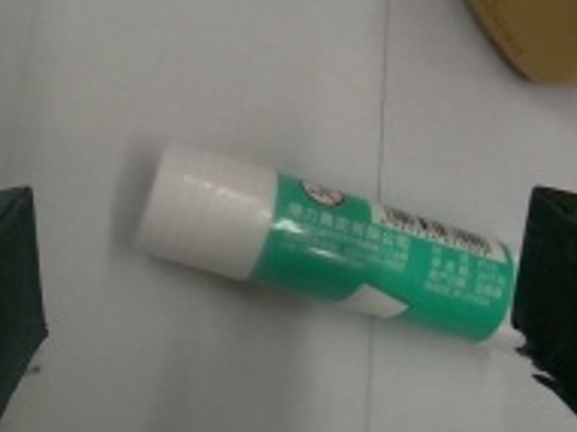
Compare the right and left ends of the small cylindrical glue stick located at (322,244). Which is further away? Right.
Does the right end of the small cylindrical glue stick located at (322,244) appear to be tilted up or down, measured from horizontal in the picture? Down.
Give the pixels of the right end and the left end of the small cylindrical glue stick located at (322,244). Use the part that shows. (510,302) and (150,191)
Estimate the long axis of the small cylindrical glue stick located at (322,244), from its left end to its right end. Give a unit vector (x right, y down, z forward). x=0.93, y=0.29, z=0.22
